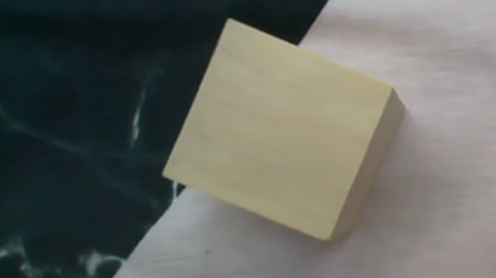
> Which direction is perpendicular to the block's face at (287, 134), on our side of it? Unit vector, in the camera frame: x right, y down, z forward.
(-0.28, -0.09, -0.96)
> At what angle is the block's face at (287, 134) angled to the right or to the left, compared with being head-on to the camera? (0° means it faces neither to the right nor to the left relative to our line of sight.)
To the left by 13 degrees
